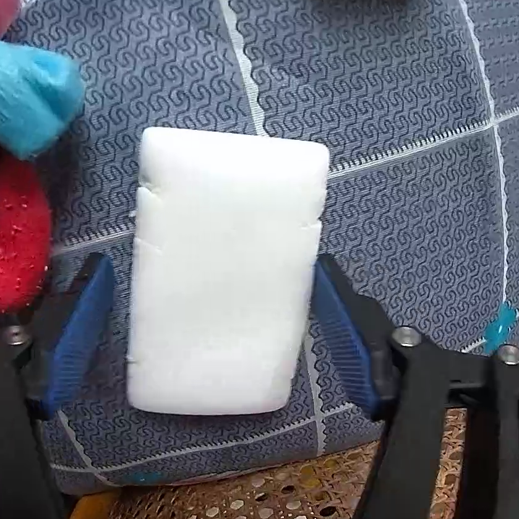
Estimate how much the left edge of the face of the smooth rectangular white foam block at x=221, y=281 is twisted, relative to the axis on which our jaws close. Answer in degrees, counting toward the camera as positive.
4
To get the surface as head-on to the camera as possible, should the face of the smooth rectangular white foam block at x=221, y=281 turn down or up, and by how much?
turn it 19 deg up
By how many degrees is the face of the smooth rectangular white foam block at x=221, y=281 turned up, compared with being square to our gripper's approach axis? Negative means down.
14
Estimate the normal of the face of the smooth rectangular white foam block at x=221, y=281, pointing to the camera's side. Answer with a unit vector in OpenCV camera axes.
x=0.20, y=0.27, z=-0.94
